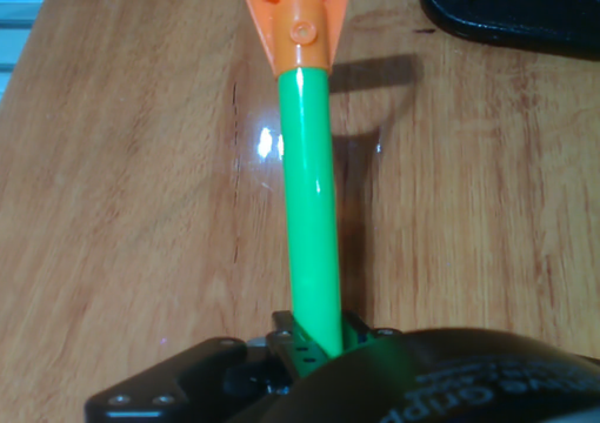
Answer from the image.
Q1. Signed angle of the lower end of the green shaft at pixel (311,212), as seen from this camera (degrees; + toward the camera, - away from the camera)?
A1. 2

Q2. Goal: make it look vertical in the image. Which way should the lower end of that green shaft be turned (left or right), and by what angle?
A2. Turn it 4° left

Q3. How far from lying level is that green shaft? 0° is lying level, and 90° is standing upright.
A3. 25°

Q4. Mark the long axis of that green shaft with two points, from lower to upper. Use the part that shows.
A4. (321,356) and (302,68)

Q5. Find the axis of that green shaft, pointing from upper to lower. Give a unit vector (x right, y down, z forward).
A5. [0.06, 1.00, -0.03]

